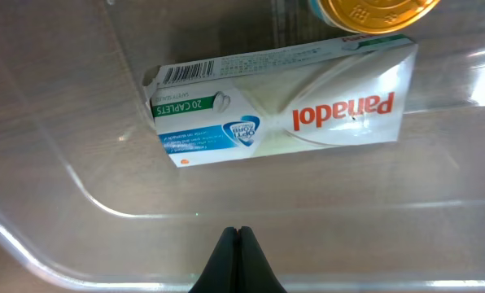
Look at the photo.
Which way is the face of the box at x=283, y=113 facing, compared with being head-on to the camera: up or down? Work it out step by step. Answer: Normal (right, down, forward): x=-0.02, y=0.47, z=-0.88
Result: down
